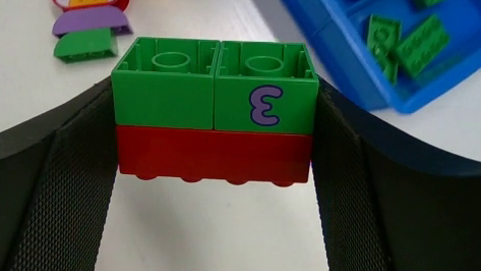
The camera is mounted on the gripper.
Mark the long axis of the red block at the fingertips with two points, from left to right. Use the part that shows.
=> x=114, y=149 and x=311, y=162
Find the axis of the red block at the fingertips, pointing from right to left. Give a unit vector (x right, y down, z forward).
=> [-1.00, -0.06, -0.02]
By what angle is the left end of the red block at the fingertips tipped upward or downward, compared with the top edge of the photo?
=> 4° up.
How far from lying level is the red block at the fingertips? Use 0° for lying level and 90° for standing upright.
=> 5°.
